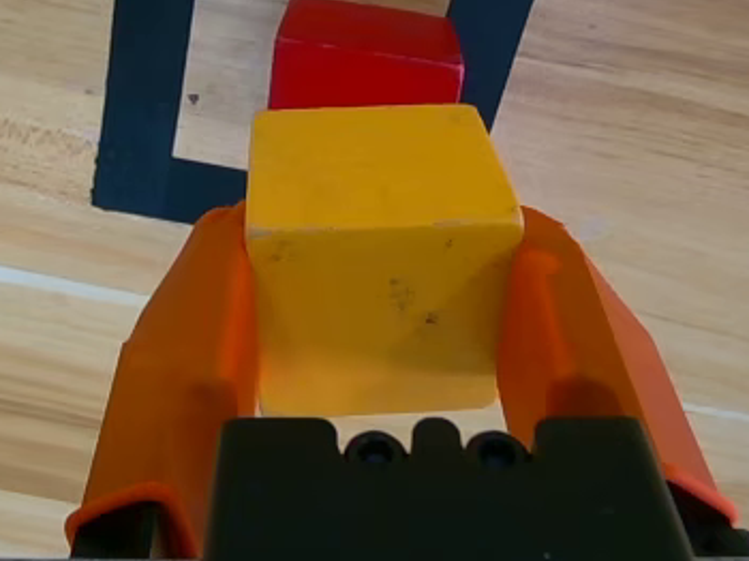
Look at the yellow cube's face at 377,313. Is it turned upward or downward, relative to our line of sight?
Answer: Downward
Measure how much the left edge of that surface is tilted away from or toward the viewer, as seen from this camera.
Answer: Toward the viewer by 5°
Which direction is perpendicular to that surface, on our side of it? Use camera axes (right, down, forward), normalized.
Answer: (0.06, 0.67, -0.74)
